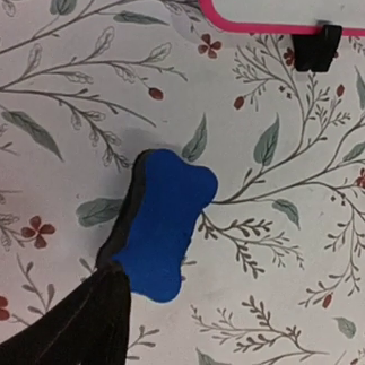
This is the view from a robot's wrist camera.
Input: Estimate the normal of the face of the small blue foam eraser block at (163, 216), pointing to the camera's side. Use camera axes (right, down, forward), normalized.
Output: [0.35, 0.00, -0.94]
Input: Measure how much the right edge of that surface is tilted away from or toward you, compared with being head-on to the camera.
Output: 18° away from me.
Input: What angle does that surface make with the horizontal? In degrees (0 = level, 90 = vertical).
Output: 4°.
